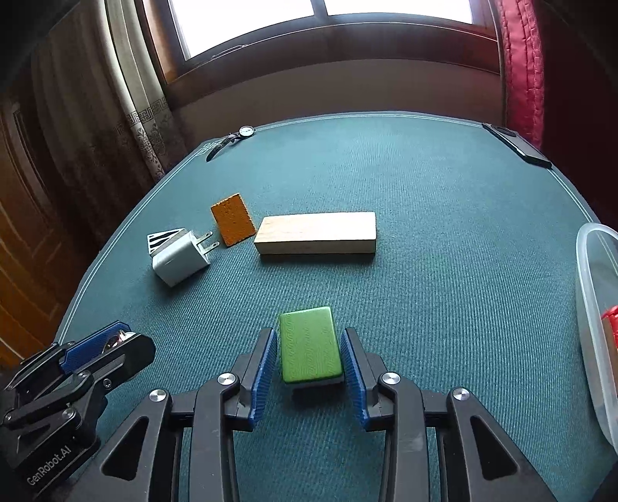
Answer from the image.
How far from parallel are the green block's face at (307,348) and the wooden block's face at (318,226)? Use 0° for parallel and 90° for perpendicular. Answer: 2°
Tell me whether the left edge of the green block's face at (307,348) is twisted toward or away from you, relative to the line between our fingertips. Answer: Away from me
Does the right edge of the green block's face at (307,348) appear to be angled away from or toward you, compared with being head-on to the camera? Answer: Toward me
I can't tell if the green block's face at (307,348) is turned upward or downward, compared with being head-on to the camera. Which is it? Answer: Upward
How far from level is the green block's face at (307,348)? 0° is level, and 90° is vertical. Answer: 2°
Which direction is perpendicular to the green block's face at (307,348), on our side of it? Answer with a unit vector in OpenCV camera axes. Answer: x=-0.16, y=-0.66, z=-0.73
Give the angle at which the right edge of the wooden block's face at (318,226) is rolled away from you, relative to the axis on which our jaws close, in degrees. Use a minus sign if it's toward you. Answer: -12
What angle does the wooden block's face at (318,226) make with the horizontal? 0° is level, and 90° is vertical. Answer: 1°
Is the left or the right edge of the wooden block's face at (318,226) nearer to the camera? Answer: The right edge
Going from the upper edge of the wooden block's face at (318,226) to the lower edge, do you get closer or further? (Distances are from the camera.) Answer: Closer
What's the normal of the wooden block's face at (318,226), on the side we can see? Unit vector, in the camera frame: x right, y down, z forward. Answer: x=-0.20, y=-0.66, z=-0.73
